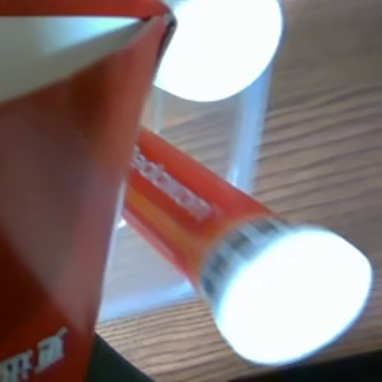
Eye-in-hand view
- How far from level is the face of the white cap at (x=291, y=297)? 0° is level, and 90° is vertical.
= 7 degrees.
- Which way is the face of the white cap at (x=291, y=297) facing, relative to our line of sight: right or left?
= Right.
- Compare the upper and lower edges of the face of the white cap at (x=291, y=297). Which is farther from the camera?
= Lower.
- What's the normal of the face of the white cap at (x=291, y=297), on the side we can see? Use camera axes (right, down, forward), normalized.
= (0.50, 0.46, -0.73)
